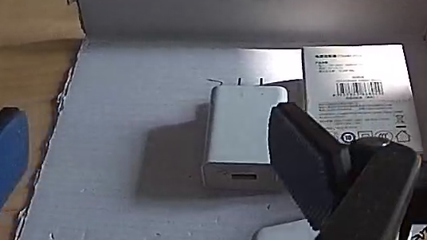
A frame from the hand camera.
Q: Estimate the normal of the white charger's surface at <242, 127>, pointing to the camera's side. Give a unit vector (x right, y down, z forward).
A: x=-0.01, y=-0.61, z=-0.79
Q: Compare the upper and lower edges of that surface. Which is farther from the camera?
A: Upper
